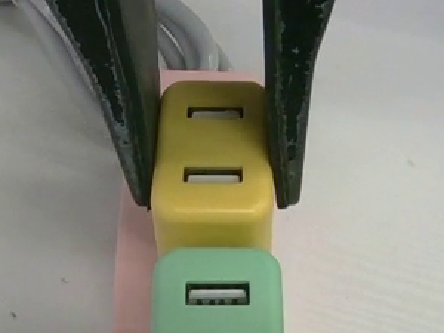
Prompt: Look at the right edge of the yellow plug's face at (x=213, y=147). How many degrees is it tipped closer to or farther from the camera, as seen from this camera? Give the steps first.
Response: Normal (right, down, forward): (-0.01, -0.64, -0.77)
Result: Closer to the camera by 1 deg

